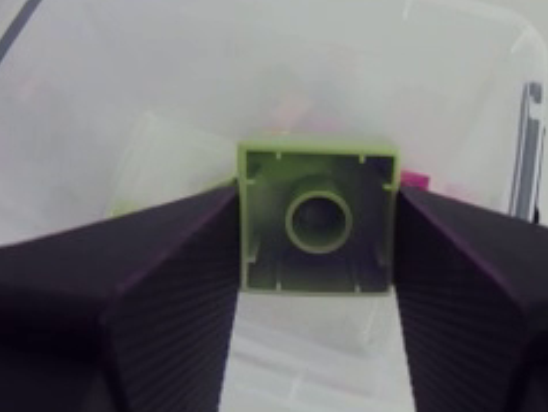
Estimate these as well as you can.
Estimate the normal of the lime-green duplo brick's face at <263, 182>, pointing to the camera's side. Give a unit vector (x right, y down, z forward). x=-0.09, y=0.29, z=-0.95
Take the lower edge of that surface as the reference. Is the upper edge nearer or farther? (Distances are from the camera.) Nearer
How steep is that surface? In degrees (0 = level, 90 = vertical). 35°
